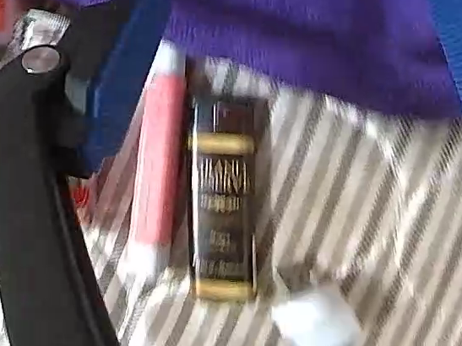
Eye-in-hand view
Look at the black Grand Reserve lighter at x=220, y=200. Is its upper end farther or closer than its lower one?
Closer
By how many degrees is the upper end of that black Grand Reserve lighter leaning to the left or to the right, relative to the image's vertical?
Right by 1 degree
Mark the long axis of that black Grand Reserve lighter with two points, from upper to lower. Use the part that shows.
x=224, y=97 and x=219, y=301
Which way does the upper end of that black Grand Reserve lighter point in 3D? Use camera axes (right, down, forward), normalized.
(0.04, -0.99, -0.11)
